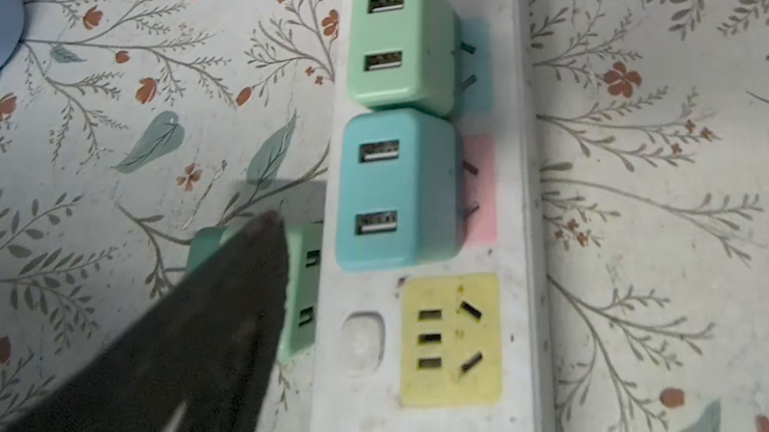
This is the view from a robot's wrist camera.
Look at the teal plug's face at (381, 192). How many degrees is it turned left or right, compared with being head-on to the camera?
Left by 23°
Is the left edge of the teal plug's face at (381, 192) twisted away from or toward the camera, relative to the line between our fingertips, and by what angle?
Away from the camera by 8°
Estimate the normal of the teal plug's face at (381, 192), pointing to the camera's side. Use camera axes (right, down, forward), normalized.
[-0.38, 0.01, -0.93]
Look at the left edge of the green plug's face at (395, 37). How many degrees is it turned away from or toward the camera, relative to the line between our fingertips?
Away from the camera by 8°
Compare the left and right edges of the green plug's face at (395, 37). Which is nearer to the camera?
The right edge
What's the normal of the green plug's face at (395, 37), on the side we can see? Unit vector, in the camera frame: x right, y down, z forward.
[-0.38, -0.02, -0.93]
